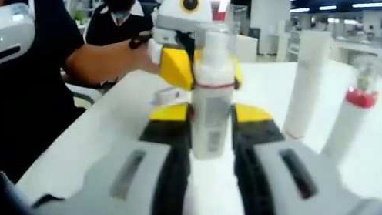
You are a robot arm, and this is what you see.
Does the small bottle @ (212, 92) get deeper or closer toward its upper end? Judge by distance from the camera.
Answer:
closer
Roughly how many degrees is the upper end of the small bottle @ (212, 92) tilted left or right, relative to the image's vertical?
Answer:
right by 4°
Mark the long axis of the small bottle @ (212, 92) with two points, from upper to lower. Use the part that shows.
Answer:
(217, 23) and (207, 159)
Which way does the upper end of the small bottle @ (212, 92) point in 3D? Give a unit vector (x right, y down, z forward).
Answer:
[0.03, -0.88, -0.46]
